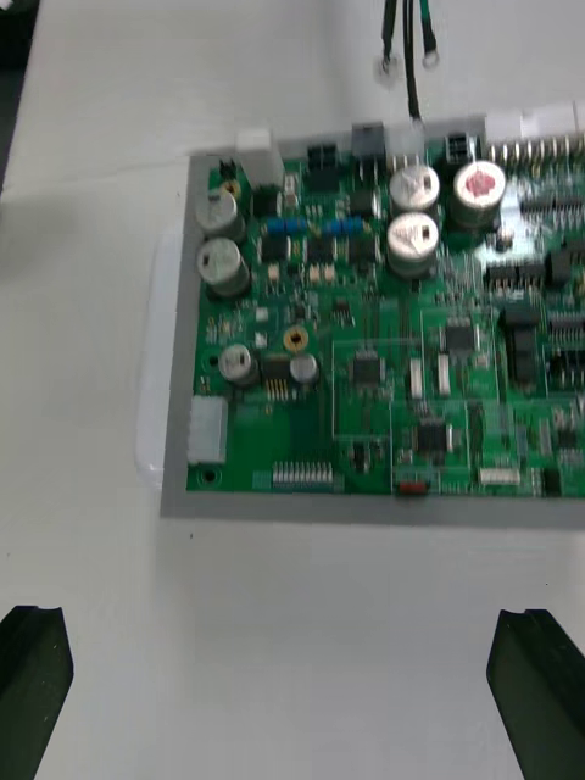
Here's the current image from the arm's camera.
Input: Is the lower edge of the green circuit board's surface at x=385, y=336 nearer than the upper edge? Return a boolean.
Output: true
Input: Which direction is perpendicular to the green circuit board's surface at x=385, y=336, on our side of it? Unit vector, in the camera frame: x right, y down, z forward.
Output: (-0.19, -0.21, -0.96)
